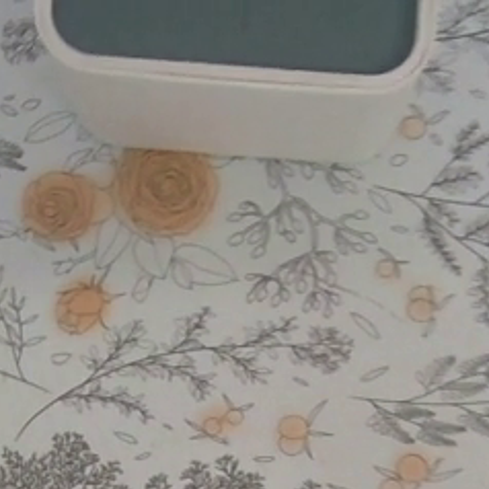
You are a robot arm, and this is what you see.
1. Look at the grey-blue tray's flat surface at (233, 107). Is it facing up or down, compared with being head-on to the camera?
down
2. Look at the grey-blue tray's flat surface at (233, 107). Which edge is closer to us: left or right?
the right edge
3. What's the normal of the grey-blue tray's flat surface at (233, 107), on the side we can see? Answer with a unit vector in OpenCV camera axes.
[-0.07, 0.95, -0.31]
